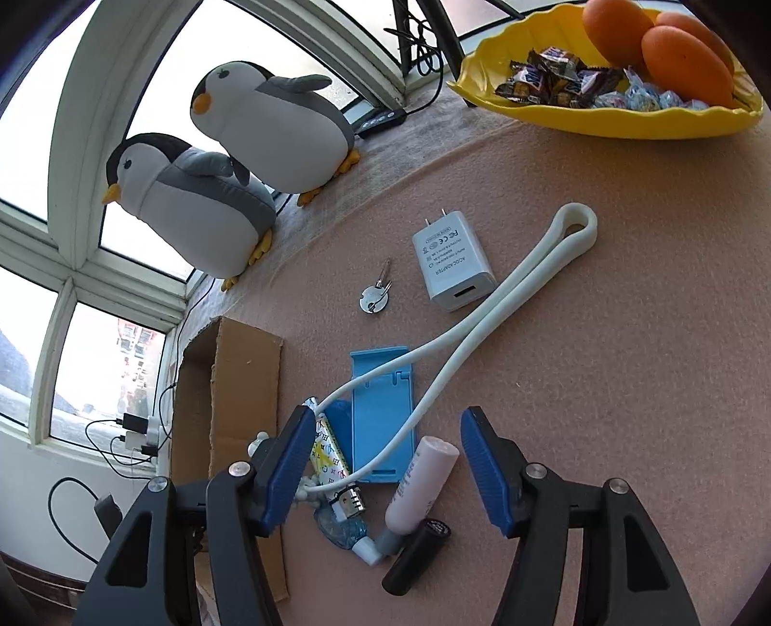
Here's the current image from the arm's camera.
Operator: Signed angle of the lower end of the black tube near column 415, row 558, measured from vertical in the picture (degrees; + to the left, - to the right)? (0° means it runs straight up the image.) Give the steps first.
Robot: Ends: lower column 389, row 594; upper column 439, row 520
Result: 34
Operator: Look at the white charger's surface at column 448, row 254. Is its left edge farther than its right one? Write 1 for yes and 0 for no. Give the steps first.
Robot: Normal (right, down, forward): [-0.61, -0.31, -0.73]
Result: 1
